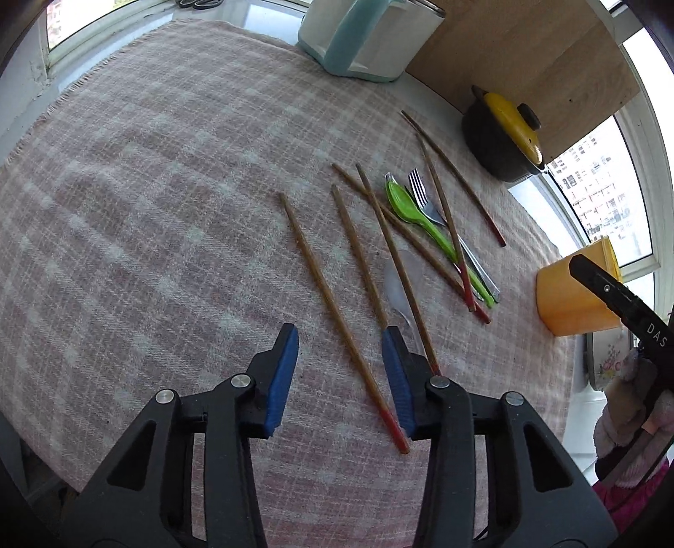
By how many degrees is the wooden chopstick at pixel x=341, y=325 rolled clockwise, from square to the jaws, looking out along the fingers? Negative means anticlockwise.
-28
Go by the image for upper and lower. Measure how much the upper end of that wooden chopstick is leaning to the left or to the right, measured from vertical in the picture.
26° to the left
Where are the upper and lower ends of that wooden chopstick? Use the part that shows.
x=280, y=192 and x=406, y=453
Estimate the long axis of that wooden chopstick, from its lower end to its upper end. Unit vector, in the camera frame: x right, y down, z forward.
[-0.43, -0.90, 0.08]
